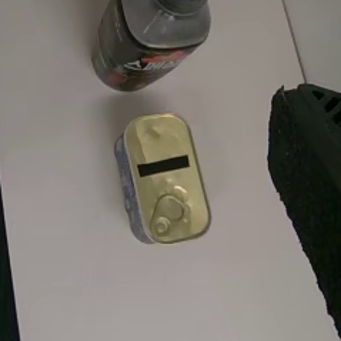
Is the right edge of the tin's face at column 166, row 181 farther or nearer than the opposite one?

farther

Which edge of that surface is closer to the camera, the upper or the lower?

the lower edge

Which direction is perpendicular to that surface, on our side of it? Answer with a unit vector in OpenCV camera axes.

x=0.27, y=-0.15, z=-0.95

